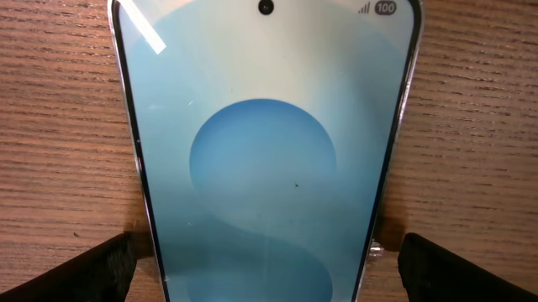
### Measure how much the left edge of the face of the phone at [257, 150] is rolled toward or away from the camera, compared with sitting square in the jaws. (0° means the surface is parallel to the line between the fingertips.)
2 degrees toward the camera

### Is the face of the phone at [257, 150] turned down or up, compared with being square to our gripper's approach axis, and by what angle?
3 degrees up

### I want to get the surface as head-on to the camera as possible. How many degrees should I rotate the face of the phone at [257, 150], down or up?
turn it 23 degrees up

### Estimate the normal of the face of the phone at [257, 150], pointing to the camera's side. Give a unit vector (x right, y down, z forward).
(0.03, 0.39, -0.92)

